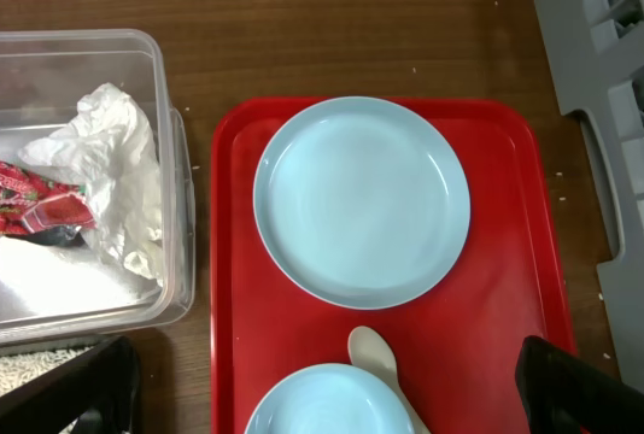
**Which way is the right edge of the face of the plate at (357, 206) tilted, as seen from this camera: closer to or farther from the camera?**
Farther from the camera.

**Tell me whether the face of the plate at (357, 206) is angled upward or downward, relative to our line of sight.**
Upward.

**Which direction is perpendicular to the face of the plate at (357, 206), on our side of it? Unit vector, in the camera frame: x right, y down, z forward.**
(0.10, -0.22, -0.97)

